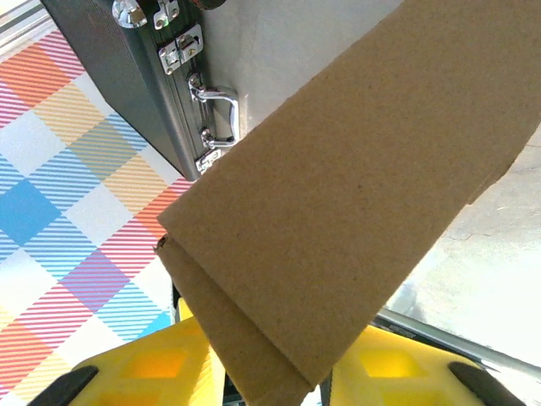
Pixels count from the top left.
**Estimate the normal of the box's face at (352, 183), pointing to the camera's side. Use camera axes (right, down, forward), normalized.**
x=0.06, y=-0.27, z=-0.96

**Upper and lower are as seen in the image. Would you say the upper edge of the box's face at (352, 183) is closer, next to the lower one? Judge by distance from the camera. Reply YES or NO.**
NO

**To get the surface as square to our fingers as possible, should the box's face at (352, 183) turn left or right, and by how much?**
Turn it 5° left

